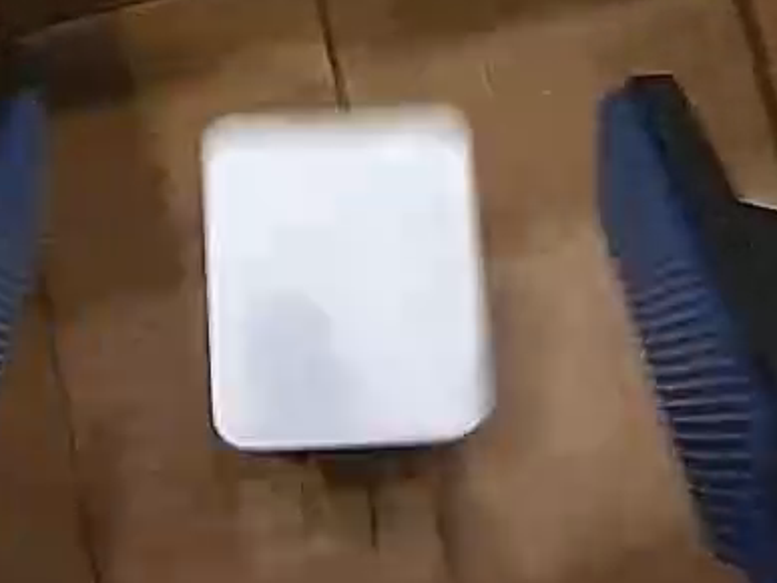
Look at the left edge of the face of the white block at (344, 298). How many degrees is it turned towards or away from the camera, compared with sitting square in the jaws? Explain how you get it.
Normal (right, down, forward): [0.04, -0.07, -1.00]
Line between the fingertips: [1.00, -0.01, 0.07]
Result: away from the camera by 2 degrees
